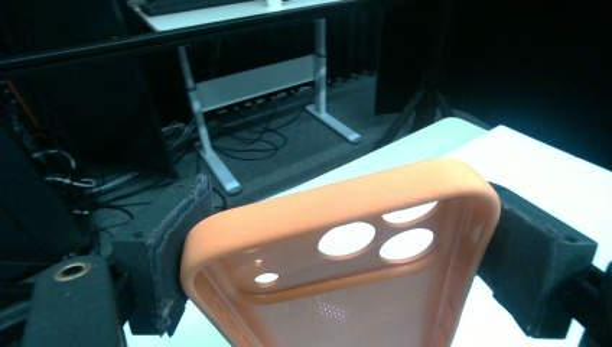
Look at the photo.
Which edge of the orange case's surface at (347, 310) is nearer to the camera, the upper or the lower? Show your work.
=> Normal (right, down, forward): (0.08, 0.63, -0.77)
Result: Upper
